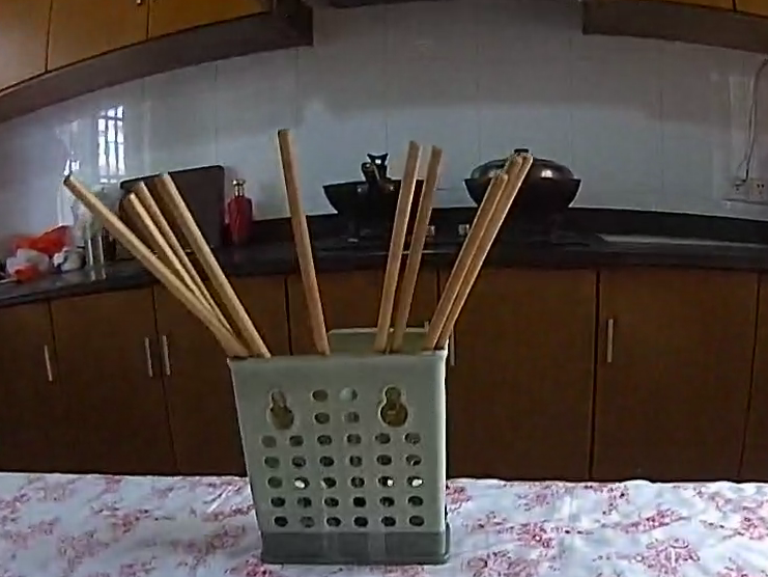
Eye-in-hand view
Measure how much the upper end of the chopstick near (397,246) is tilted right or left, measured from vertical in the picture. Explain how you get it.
Ends: upper (417,141); lower (379,352)
Result: 10 deg right
